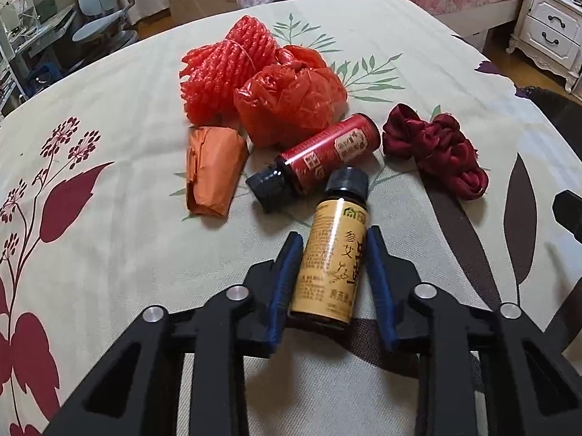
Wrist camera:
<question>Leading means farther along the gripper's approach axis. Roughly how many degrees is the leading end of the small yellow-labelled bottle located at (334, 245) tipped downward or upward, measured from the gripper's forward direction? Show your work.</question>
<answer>Ends: upper (348, 166); lower (319, 324)
Axis, lower to upper (right, down, forward): [0.24, -0.87, 0.43]
Fingers: [0.12, -0.43, 0.90]
Result: Upward by 37 degrees.</answer>
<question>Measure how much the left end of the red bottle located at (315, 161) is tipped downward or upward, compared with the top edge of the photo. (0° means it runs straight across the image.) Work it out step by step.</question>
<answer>Ends: left (258, 201); right (373, 121)
Result: Downward by 35 degrees.</answer>
